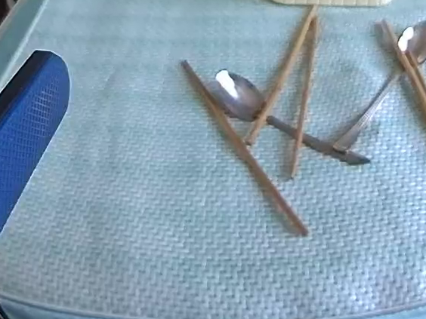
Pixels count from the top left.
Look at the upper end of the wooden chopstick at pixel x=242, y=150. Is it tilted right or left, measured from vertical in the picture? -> left
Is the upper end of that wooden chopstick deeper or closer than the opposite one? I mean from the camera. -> deeper
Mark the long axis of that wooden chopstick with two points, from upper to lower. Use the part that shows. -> x=182, y=60 and x=306, y=235
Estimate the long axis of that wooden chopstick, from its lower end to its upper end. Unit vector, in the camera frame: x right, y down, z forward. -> x=-0.41, y=-0.70, z=0.59
